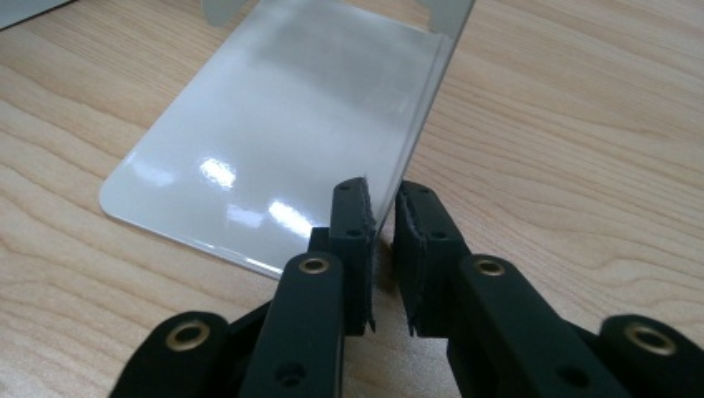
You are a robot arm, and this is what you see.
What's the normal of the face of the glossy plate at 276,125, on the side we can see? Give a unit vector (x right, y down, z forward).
x=0.10, y=-0.51, z=-0.85

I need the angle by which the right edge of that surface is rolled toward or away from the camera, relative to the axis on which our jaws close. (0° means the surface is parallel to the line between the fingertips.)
5° away

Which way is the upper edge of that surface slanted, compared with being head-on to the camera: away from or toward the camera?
Away

